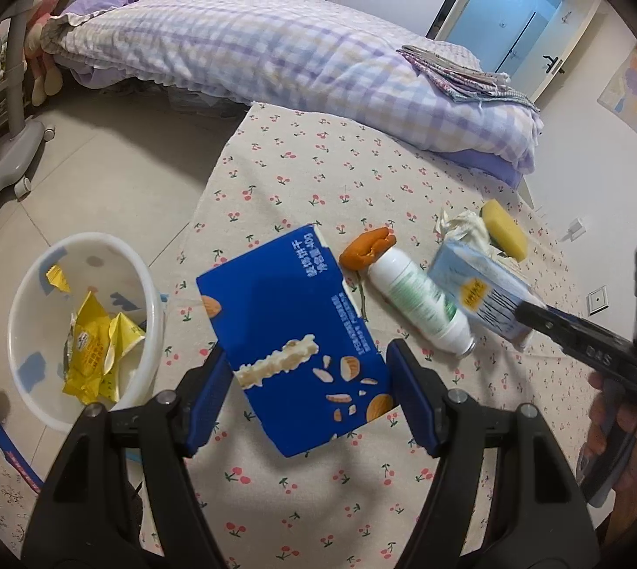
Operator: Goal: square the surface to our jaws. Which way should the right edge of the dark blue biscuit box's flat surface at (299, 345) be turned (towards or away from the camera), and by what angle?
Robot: 0°
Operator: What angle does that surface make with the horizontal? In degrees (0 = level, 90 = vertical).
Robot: 24°
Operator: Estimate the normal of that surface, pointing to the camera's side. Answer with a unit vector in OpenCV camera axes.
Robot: [0.03, -0.09, -1.00]
